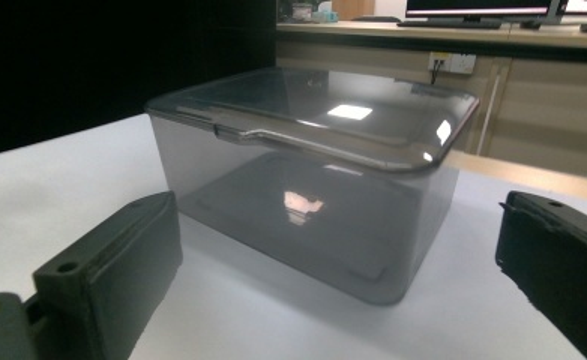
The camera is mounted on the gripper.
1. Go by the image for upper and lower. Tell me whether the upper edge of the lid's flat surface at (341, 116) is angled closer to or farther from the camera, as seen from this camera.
Farther.
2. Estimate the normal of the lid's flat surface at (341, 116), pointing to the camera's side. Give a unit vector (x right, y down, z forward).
(-0.04, -0.87, -0.50)
